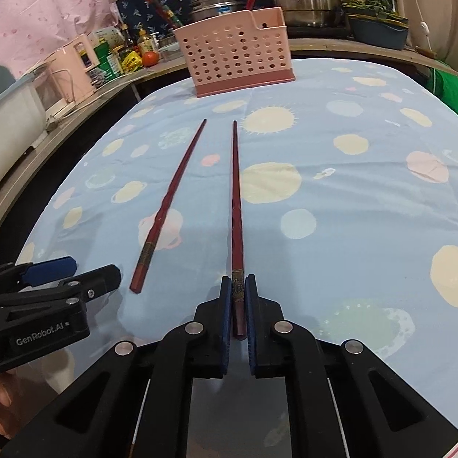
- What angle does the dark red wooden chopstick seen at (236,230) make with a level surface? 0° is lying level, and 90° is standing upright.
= 1 deg.
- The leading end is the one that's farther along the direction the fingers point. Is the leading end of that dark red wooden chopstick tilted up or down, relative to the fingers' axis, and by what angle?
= 36 deg up.
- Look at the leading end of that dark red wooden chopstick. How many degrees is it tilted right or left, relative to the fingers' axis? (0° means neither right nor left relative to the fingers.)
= 2 deg left.
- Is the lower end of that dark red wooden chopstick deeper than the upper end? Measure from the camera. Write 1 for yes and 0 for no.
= 0
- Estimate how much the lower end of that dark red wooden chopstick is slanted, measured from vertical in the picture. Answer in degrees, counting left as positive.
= -2
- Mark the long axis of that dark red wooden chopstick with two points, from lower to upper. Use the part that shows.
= (240,339) and (234,120)
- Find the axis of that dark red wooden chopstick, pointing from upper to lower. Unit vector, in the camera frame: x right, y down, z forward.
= [0.00, 0.78, -0.63]
